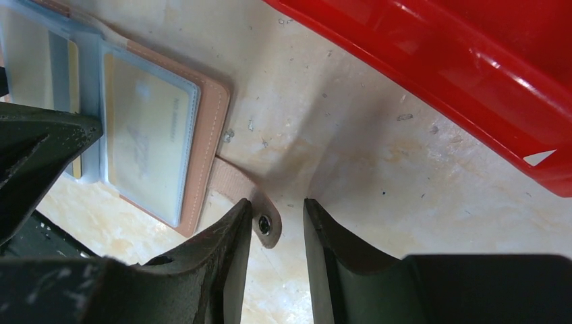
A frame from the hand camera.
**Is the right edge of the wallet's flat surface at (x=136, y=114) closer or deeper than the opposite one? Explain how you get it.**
Normal (right, down, forward): [-0.28, 0.40, -0.87]
Result: closer

